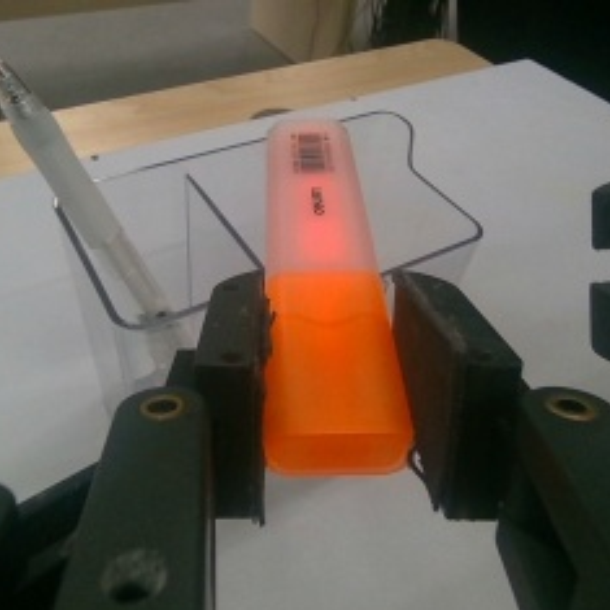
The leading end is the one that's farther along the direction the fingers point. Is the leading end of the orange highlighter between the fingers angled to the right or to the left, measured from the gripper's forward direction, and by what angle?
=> to the right by 1°
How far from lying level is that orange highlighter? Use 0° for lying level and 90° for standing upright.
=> 1°
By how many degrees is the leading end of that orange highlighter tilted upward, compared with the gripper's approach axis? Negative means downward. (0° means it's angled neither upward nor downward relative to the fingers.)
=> 29
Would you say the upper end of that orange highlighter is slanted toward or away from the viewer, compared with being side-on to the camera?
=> away from the viewer
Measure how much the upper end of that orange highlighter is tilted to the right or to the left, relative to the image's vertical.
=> to the left by 4°
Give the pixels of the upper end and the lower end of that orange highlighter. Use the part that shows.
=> (312, 120) and (340, 475)
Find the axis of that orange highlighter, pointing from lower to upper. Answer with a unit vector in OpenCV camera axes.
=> (-0.03, -0.71, 0.70)
